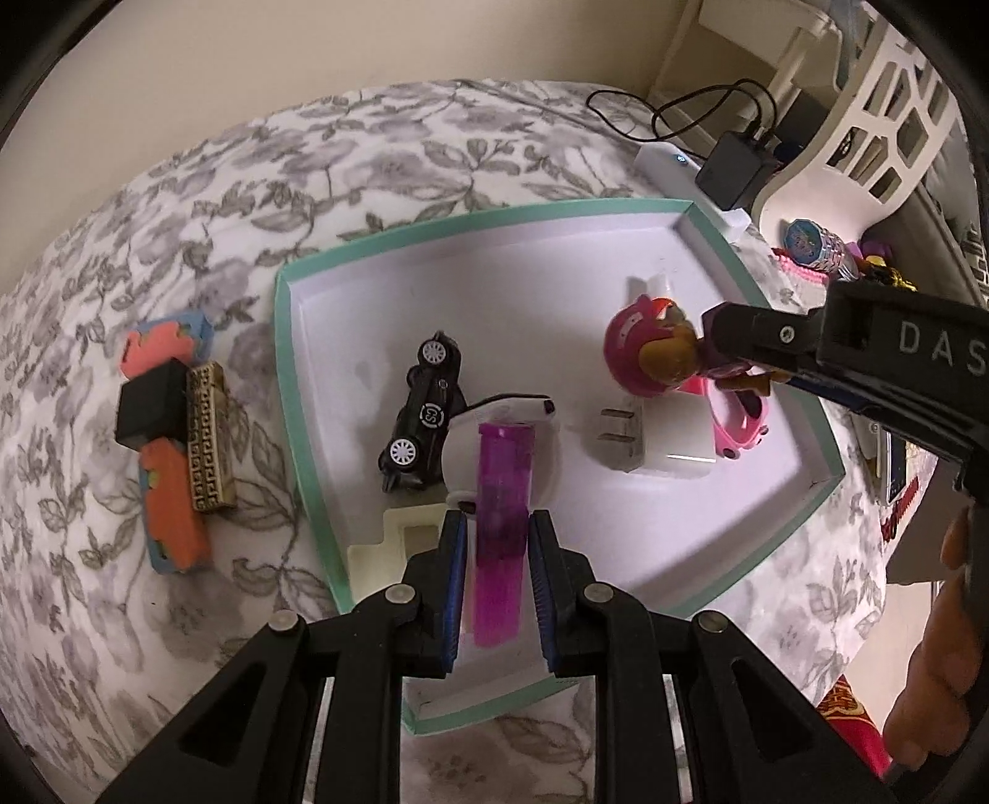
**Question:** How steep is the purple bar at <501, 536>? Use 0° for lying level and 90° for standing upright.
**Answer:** 5 degrees

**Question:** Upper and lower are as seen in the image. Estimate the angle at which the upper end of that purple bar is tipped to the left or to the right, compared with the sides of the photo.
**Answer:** 3 degrees right

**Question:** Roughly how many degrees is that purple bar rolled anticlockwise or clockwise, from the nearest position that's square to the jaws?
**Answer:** 4 degrees clockwise

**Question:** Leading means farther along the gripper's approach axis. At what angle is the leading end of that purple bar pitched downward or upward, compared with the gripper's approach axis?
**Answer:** 62 degrees up

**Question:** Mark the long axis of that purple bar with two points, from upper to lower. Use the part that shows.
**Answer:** <508, 423> and <494, 647>

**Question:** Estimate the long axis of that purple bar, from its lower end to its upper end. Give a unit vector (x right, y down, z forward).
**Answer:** [0.06, -0.96, 0.28]

